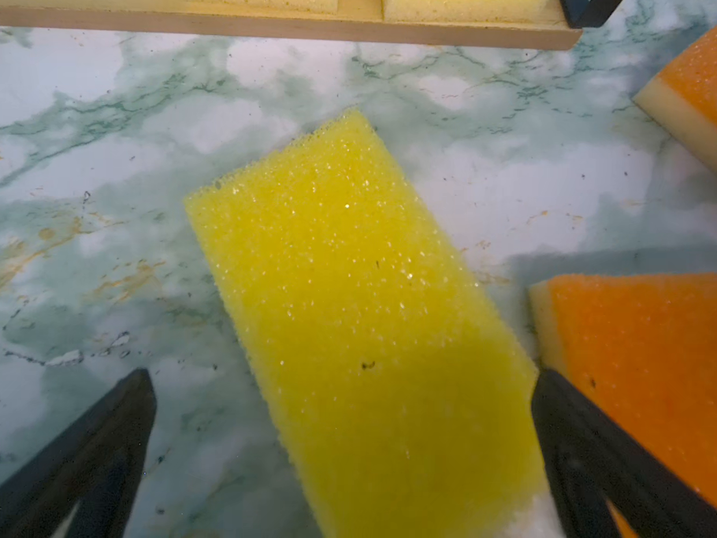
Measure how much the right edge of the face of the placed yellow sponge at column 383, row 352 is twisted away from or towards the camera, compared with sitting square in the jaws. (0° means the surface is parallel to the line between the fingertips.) 1° away from the camera.
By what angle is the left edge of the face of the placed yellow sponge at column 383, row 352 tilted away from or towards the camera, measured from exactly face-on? 7° towards the camera.
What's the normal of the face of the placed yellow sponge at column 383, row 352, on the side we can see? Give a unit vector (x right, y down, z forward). x=0.06, y=-0.21, z=-0.98
